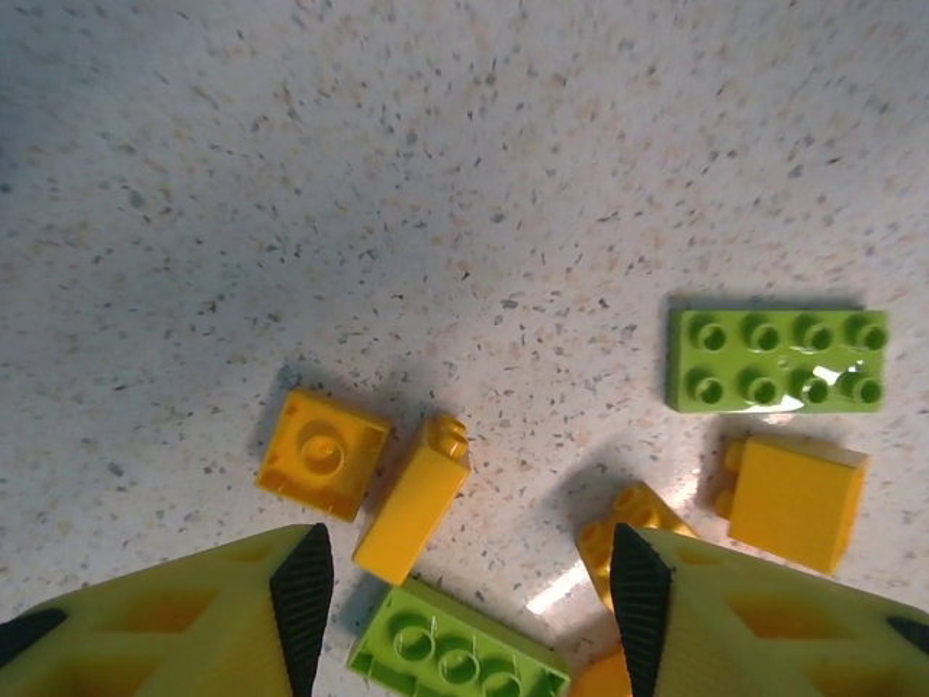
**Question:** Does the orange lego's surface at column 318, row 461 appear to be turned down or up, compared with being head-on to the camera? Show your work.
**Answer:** Normal (right, down, forward): (0.13, 0.28, -0.95)
Result: down

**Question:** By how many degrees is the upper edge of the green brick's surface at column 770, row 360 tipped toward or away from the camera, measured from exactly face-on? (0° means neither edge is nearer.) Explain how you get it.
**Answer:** Normal (right, down, forward): (0.00, 0.08, -1.00)
Result: 6° toward the camera

